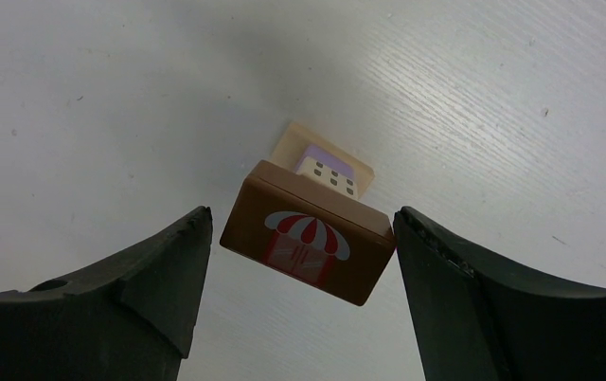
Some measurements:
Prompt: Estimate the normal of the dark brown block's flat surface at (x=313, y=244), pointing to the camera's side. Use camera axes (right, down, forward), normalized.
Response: x=-0.09, y=0.31, z=-0.95

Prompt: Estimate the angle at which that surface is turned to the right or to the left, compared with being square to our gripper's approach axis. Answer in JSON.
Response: {"direction": "left", "degrees": 6}

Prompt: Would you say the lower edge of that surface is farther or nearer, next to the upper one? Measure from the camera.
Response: Farther

